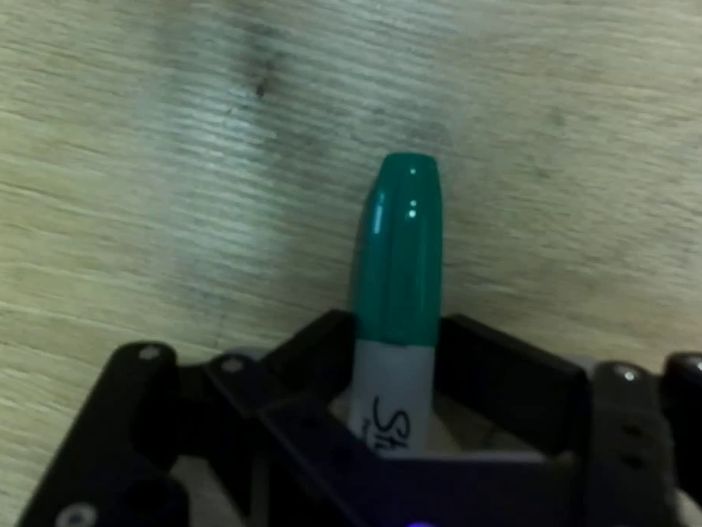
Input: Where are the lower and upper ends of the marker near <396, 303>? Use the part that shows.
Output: <388, 455> and <404, 153>
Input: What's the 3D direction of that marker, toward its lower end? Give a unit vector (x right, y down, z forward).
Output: [-0.05, 1.00, -0.07]
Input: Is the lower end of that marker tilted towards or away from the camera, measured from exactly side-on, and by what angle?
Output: 0°
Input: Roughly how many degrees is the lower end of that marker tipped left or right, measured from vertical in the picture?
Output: left by 3°
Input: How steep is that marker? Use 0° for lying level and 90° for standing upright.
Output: 2°
